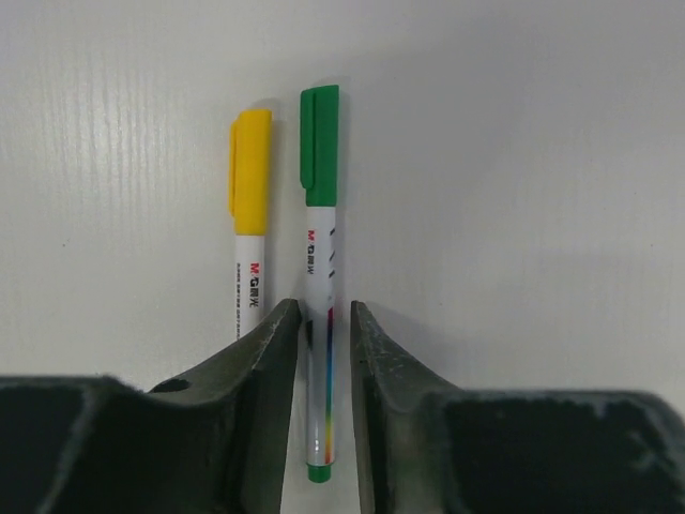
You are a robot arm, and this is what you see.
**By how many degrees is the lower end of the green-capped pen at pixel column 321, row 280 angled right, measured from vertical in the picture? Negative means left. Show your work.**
Ends: lower column 322, row 482; upper column 320, row 85
Result: 0

